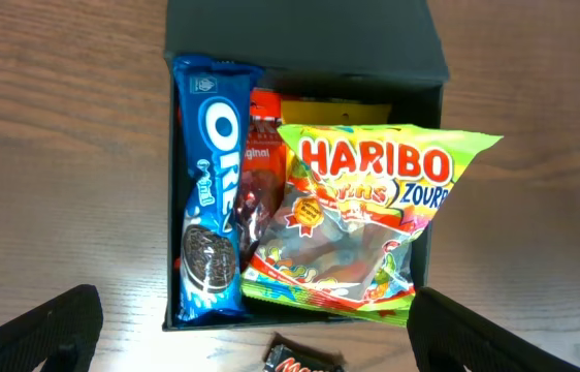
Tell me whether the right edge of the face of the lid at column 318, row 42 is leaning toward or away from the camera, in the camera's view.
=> away
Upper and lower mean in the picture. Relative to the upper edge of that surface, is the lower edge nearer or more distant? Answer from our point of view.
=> nearer
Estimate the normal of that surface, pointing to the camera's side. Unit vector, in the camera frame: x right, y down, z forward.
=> (0.25, -0.37, -0.90)
